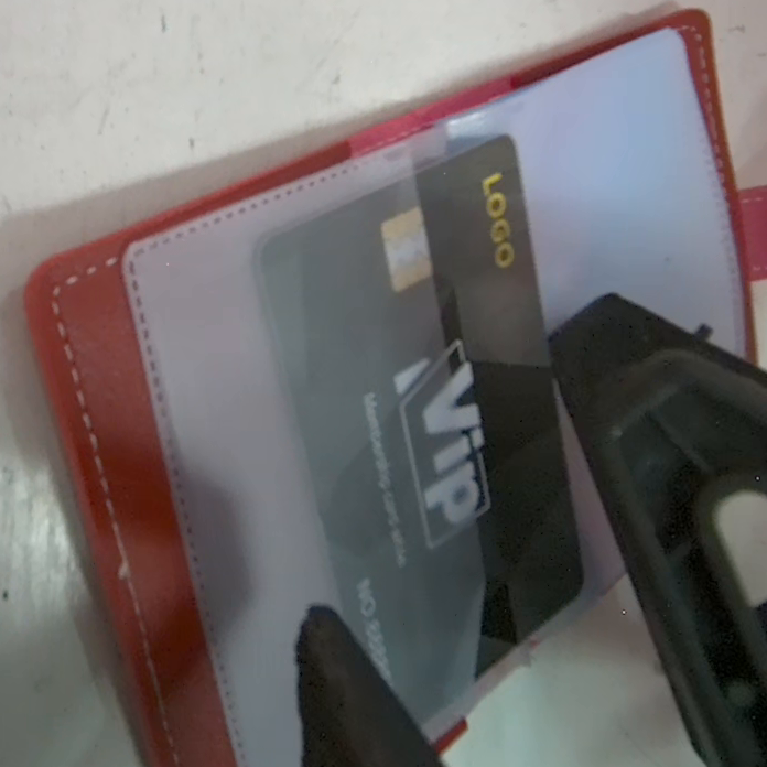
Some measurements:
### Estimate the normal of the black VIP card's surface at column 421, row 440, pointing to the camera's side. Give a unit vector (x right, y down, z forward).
(0.69, 0.19, -0.70)

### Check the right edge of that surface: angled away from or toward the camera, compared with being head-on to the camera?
Away.

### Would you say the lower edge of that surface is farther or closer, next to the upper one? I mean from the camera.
Farther.

